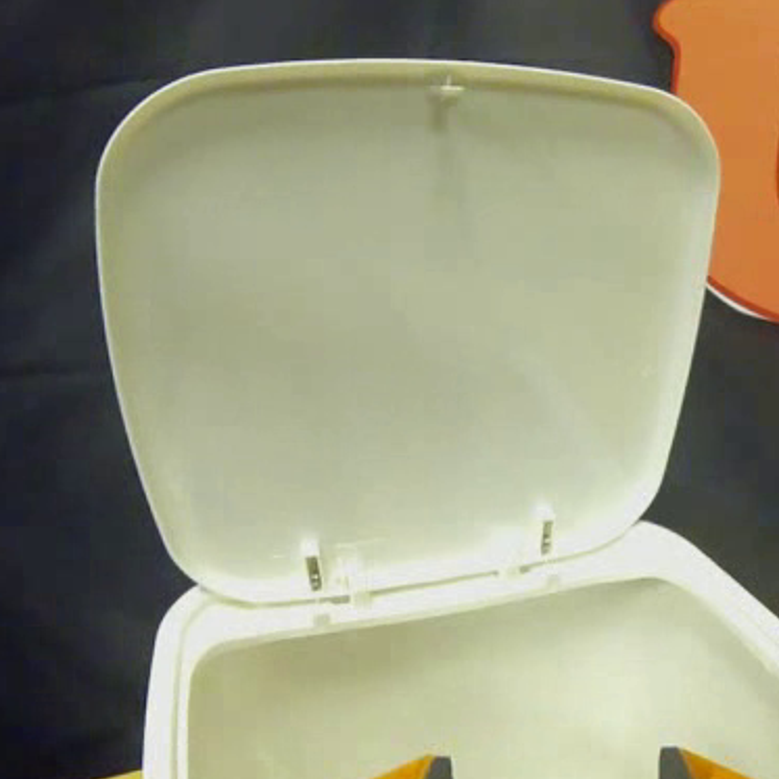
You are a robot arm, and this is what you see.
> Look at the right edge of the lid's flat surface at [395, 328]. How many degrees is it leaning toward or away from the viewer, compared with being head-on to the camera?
away from the viewer by 8 degrees
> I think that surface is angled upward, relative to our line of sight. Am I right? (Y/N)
N
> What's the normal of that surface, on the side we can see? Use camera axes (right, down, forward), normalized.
(0.13, 0.40, -0.91)
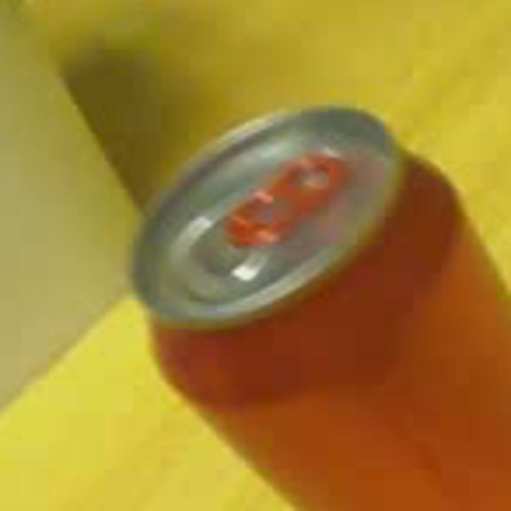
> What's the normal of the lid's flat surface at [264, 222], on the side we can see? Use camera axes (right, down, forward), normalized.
(-0.45, -0.63, -0.63)
